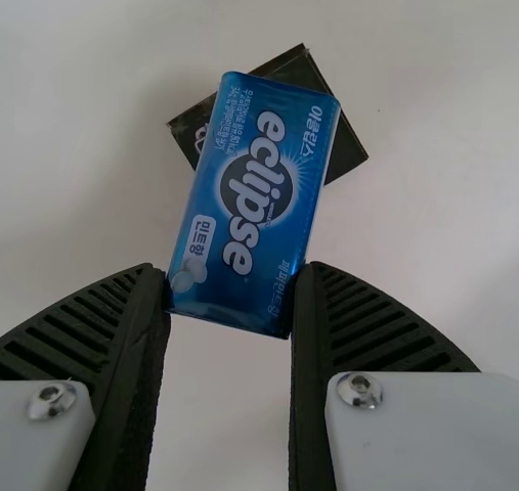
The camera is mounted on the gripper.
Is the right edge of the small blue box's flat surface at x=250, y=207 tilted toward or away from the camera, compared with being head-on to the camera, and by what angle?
1 degree away from the camera

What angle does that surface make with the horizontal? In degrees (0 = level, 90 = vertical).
9 degrees

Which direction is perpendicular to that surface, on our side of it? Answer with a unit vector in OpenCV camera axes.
x=0.04, y=-0.04, z=-1.00

